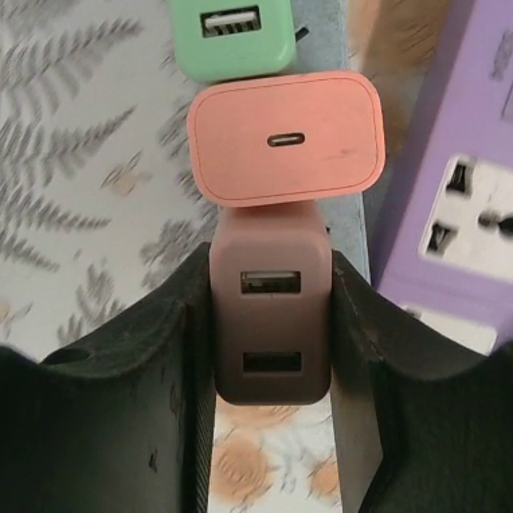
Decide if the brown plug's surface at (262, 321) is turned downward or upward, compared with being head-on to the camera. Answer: Downward.
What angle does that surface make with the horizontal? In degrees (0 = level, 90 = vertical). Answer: 2 deg.
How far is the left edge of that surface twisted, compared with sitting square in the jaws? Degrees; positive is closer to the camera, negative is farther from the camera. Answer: -1
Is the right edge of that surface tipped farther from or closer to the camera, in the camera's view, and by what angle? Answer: 3 deg closer to the camera.
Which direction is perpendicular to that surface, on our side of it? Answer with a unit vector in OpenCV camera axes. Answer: x=-0.06, y=0.26, z=-0.96
